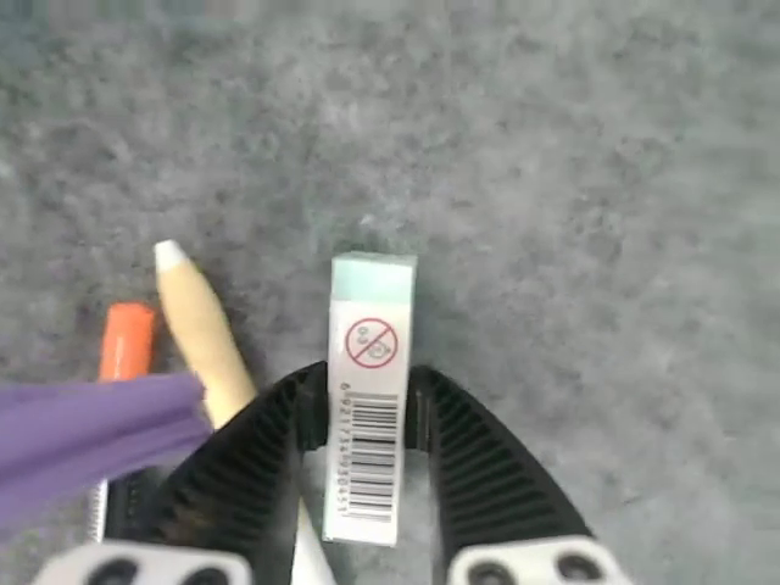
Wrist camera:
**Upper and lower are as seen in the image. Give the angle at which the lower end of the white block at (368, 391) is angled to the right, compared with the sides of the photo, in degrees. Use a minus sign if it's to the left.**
-3

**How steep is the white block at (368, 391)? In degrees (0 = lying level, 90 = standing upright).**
0°

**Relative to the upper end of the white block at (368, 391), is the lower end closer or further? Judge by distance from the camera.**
further

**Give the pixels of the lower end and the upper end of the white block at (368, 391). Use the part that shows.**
(360, 544) and (375, 253)

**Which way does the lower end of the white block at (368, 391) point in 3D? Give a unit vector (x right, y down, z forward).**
(-0.06, 0.99, 0.16)

